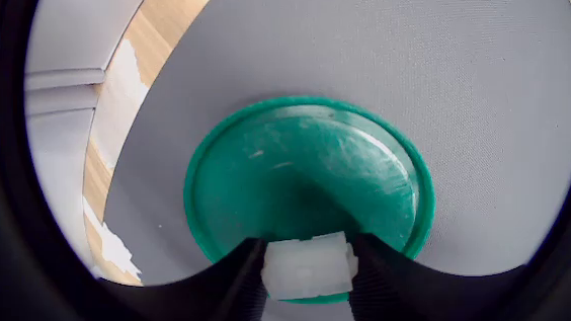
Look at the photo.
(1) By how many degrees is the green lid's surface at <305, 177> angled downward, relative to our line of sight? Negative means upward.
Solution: 18
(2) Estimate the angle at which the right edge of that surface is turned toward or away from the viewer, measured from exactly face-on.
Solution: Toward by 7°
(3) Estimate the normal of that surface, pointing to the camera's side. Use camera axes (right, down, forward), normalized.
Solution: (-0.18, 0.25, -0.95)
